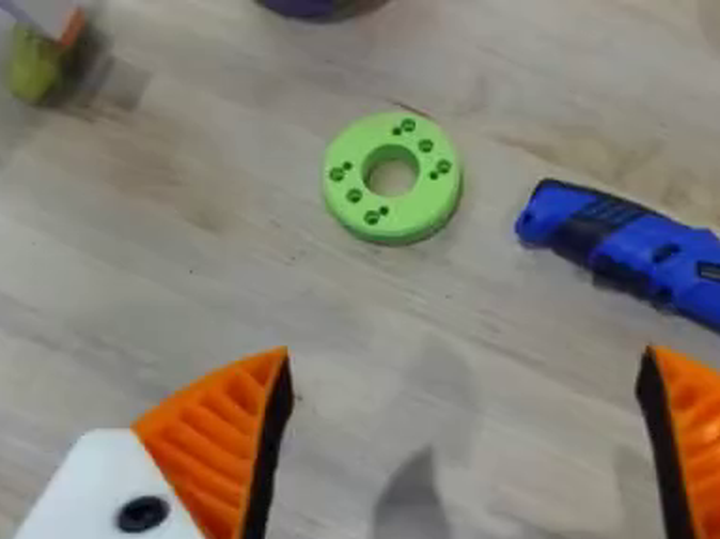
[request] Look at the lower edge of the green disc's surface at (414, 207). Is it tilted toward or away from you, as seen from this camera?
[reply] Toward.
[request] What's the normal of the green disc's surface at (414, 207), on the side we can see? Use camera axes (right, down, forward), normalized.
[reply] [-0.15, -0.33, -0.93]
